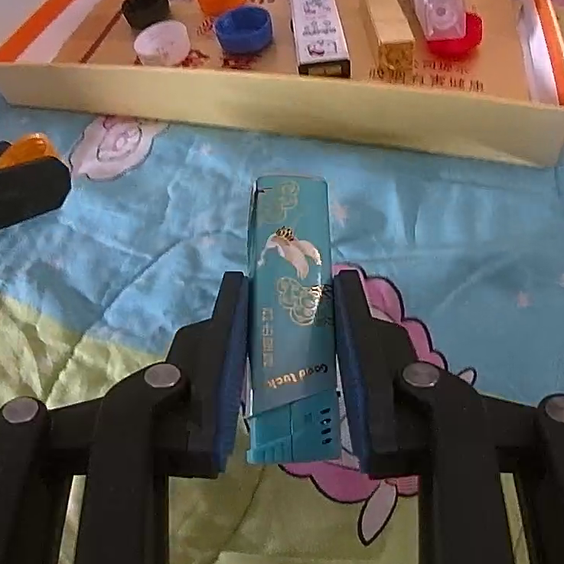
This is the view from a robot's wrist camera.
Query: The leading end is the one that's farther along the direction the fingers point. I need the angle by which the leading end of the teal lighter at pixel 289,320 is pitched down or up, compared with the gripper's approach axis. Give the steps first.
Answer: Ends: upper 284,176; lower 295,463
Axis, lower to upper (right, down, forward): [-0.03, -0.94, 0.33]
Fingers: [0.02, -0.49, 0.87]
Result: 41° up.
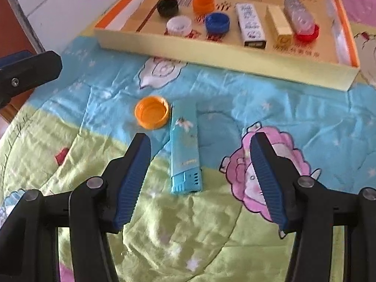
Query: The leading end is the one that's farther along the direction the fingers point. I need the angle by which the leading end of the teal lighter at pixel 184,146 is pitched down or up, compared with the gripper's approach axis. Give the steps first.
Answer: Ends: upper 182,99; lower 188,194
Axis, lower to upper (right, down, forward): [-0.06, -0.89, 0.45]
Fingers: [0.05, -0.51, 0.86]
Result: 33° up.
